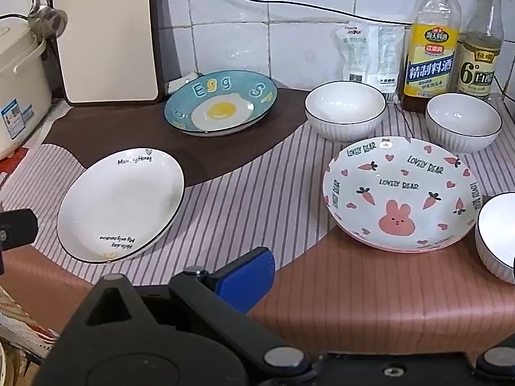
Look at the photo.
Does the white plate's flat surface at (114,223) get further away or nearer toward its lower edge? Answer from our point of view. Nearer.
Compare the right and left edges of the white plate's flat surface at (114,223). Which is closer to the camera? The right edge.
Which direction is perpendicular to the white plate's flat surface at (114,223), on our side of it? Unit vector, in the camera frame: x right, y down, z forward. [-0.13, -0.72, -0.68]
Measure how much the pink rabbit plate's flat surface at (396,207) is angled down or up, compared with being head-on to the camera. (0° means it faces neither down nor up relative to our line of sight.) 44 deg up.
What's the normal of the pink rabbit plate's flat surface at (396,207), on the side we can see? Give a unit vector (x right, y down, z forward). [-0.13, -0.72, -0.69]
